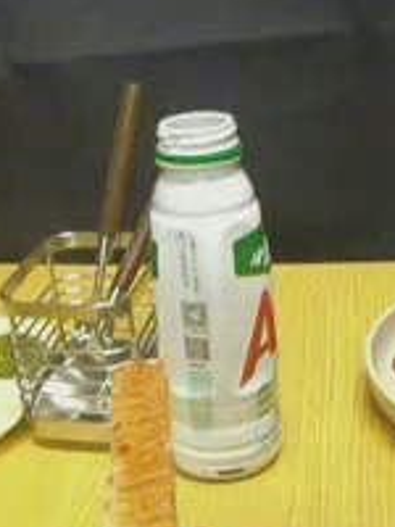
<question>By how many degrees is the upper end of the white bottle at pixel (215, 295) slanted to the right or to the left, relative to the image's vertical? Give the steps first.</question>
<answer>Ends: upper (192, 112); lower (235, 477)
Result: 7 degrees left</answer>
